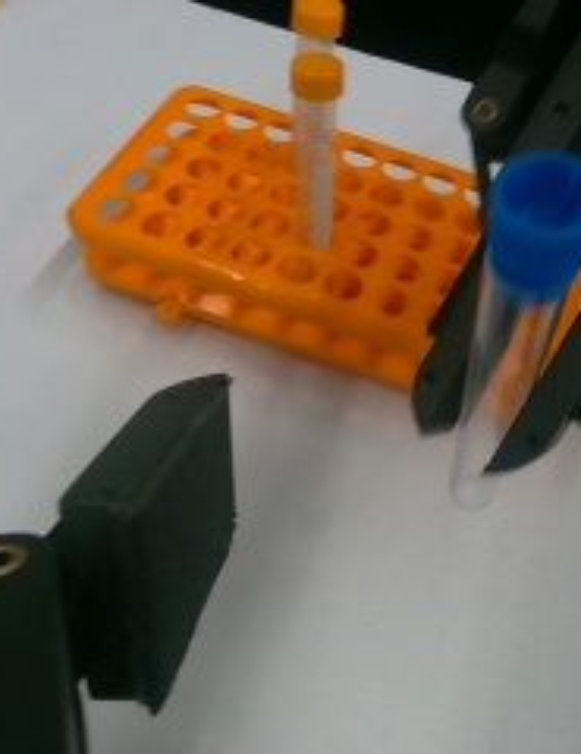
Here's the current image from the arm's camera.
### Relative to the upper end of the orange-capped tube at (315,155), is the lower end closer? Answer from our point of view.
no

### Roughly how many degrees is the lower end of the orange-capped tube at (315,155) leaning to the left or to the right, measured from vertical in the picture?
0°

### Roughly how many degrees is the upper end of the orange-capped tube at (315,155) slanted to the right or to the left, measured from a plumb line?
left by 4°

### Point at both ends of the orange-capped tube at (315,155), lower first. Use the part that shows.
(315,249) and (315,54)

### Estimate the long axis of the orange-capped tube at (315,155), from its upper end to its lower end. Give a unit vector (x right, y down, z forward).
(0.03, 0.64, 0.77)

